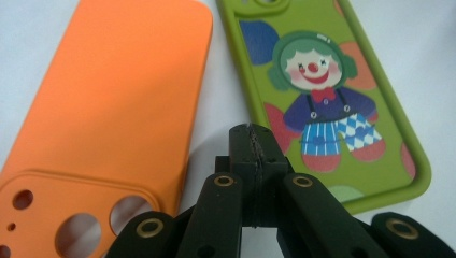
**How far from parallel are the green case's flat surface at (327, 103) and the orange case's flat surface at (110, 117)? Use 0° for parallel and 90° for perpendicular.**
0°

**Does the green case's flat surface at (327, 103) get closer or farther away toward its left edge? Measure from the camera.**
closer

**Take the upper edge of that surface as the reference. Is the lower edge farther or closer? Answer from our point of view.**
closer

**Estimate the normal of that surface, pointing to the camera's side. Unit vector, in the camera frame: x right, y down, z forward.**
[0.07, -0.34, -0.94]

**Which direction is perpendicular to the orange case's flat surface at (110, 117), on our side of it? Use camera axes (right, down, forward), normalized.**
[0.08, -0.34, -0.94]

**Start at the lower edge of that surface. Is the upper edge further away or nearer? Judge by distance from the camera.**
further away

